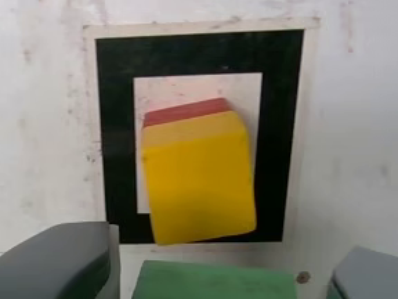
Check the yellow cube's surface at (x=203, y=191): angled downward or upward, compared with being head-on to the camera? Downward.
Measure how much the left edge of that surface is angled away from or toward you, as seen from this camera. 3° toward me.
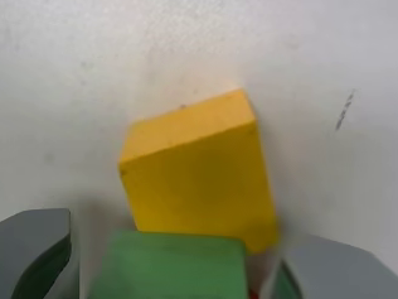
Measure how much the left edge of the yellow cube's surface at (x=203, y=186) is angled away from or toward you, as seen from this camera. 2° toward me.
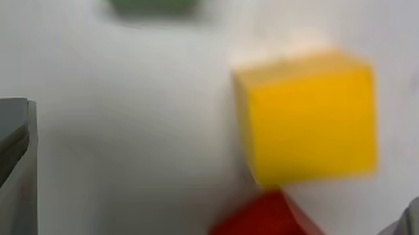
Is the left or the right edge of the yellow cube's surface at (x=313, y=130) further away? The right edge.
